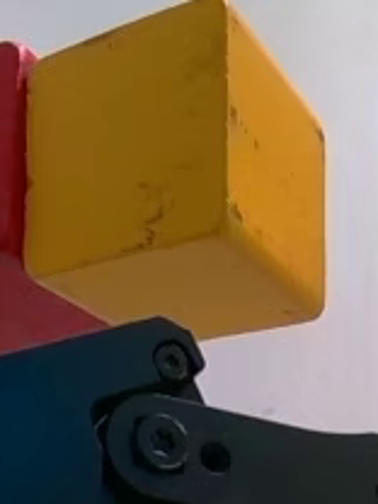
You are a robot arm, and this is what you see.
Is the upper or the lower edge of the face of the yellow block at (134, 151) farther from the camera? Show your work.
Normal (right, down, forward): x=-0.45, y=-0.37, z=-0.81
Result: The upper edge

